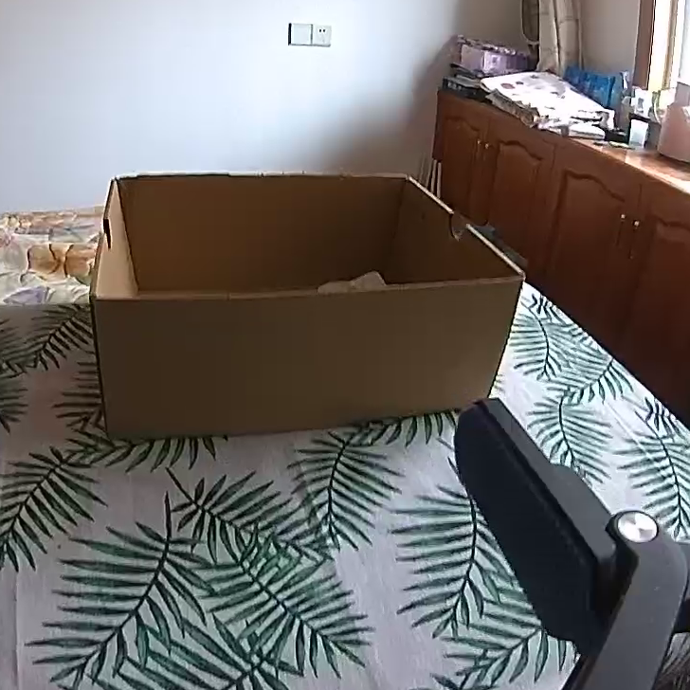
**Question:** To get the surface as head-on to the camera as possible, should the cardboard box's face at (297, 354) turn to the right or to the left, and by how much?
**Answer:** turn it to the left by 16°

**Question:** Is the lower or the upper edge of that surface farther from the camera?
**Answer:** the lower edge

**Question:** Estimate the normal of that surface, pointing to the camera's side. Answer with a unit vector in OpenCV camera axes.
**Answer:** (0.29, 0.59, -0.75)

